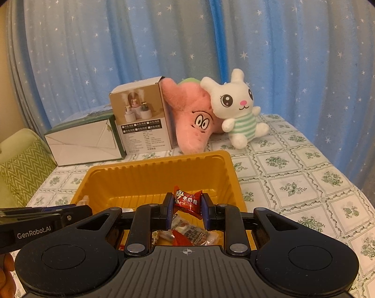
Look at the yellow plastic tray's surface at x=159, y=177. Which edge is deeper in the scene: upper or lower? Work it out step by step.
Normal (right, down, forward): x=-0.04, y=0.34, z=-0.94
Result: lower

